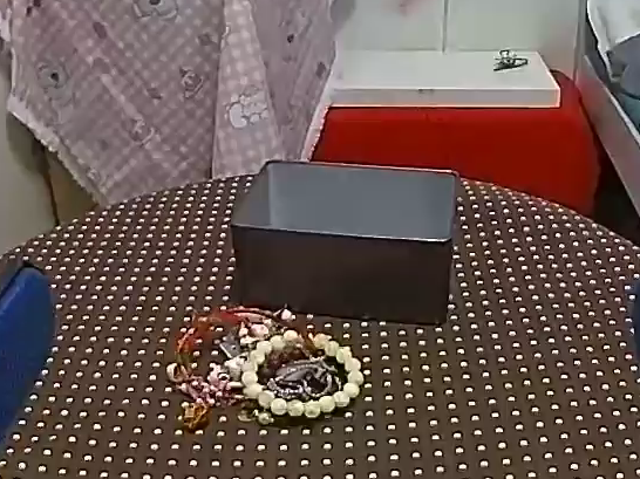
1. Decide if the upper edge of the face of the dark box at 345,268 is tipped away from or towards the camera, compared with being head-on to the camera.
towards the camera
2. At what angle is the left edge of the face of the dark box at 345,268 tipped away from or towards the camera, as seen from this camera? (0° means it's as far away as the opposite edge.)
away from the camera by 12 degrees
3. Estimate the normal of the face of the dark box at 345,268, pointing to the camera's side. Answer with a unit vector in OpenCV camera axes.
(-0.20, 0.53, -0.82)
